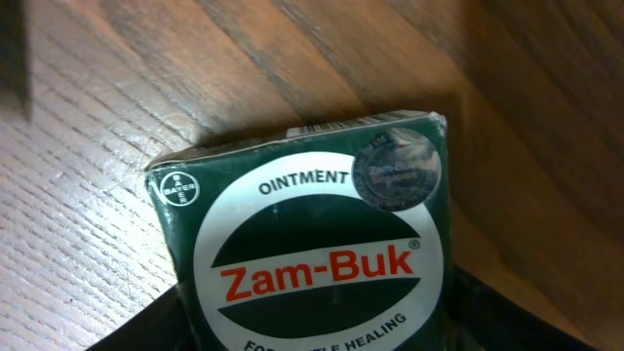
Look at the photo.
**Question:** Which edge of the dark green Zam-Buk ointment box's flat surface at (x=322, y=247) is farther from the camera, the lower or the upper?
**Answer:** lower

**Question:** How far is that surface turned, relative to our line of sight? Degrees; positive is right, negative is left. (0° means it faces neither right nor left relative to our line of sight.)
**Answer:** 5

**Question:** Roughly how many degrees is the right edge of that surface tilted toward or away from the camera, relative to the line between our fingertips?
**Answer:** away by 3°

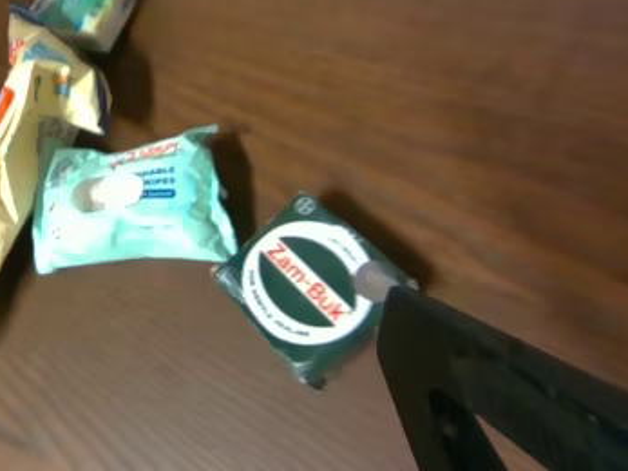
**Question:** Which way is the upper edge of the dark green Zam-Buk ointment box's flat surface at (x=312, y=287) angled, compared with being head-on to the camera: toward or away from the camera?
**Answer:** away

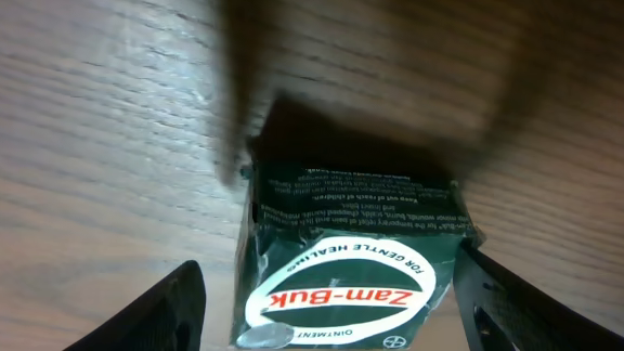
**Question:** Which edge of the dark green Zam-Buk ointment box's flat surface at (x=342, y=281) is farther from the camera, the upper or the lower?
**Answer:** lower

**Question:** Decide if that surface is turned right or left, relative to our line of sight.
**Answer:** right

